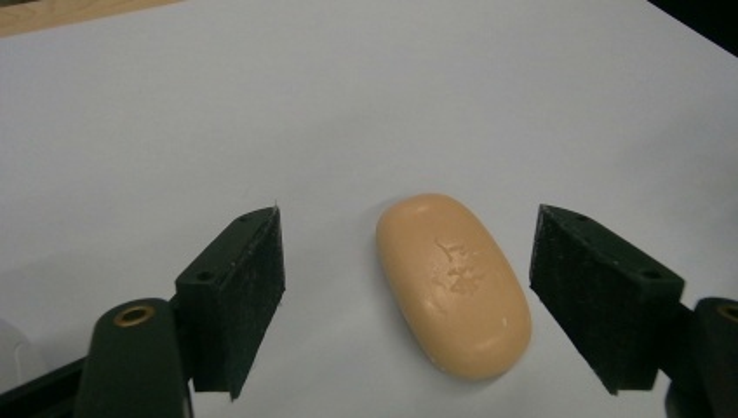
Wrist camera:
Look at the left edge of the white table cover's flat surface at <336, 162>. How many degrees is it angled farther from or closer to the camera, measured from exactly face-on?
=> 1° closer.
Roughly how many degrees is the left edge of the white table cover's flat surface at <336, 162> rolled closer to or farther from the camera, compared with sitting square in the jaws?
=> 5° closer.
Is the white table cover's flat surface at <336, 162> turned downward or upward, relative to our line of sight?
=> Up.
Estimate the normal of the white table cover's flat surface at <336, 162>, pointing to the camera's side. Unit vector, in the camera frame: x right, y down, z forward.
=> (0.08, -0.51, -0.85)
